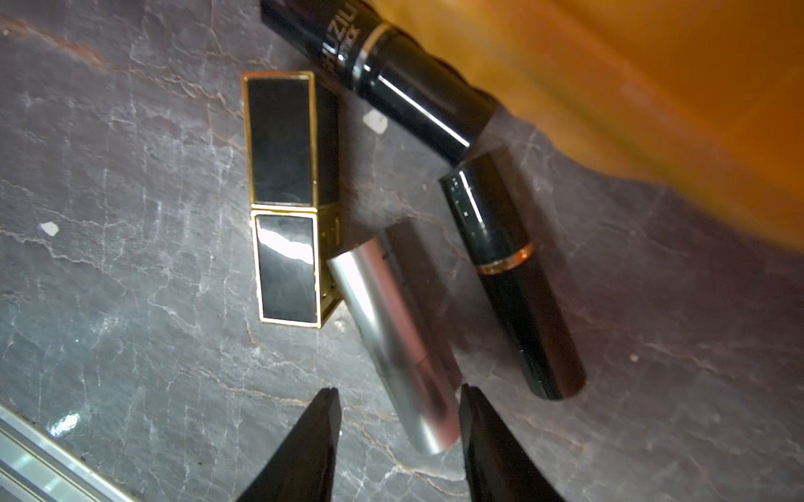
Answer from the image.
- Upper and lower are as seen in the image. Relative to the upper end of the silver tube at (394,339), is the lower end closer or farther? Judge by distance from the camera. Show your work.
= Ends: lower (449,447); upper (349,248)
Axis, upper to lower (right, down, forward): [0.44, 0.88, 0.18]
Result: farther
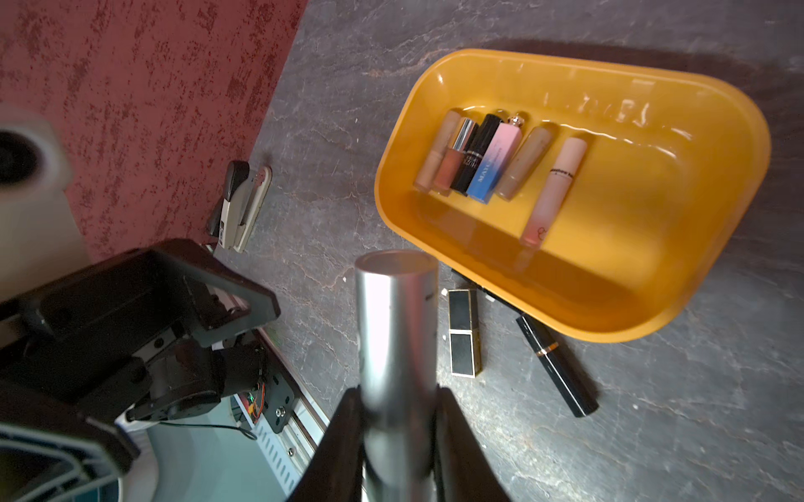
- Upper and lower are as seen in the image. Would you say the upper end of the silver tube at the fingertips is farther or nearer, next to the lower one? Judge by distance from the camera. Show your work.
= Ends: upper (398,250); lower (398,500)
Axis, lower to upper (right, down, forward): [0.00, -0.98, -0.20]
Result: nearer
